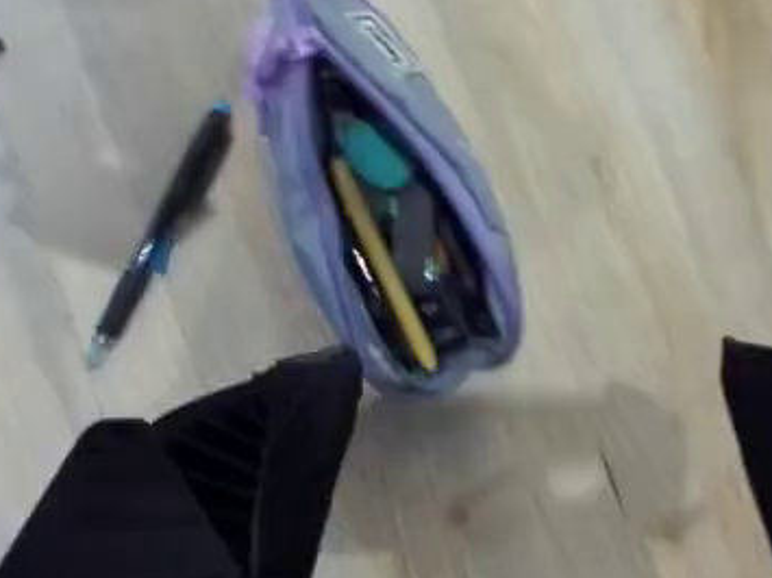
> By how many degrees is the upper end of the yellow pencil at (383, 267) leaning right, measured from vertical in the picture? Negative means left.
-25
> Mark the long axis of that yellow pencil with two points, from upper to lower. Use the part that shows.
(332, 160) and (433, 371)
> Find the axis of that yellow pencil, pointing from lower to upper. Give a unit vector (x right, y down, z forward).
x=-0.42, y=-0.91, z=-0.01
